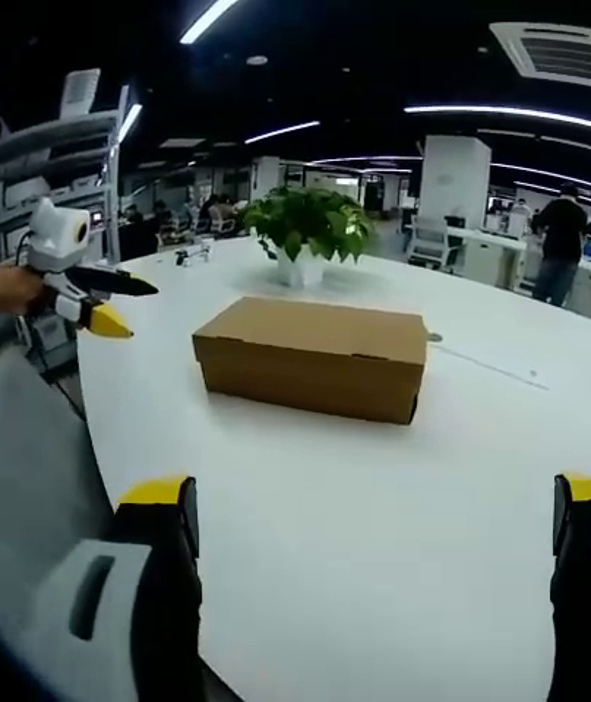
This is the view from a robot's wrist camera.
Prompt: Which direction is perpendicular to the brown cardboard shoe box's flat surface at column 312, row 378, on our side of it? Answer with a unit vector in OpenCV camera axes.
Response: (-0.34, 0.48, -0.81)

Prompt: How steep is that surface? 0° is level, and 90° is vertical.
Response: 89 degrees.

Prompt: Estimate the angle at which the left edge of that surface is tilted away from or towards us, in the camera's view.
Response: 20 degrees away.

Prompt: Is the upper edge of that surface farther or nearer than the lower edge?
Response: Nearer.

